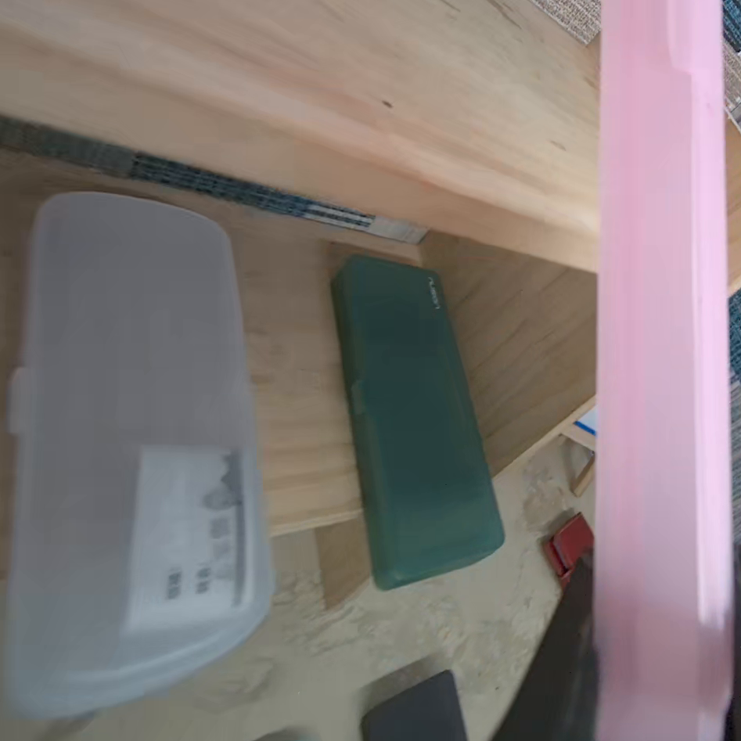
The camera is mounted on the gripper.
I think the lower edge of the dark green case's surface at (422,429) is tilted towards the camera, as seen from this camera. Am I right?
Yep.
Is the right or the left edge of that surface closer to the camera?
Left.
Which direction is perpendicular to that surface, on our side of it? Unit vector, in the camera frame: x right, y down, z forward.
(0.38, -0.50, -0.78)
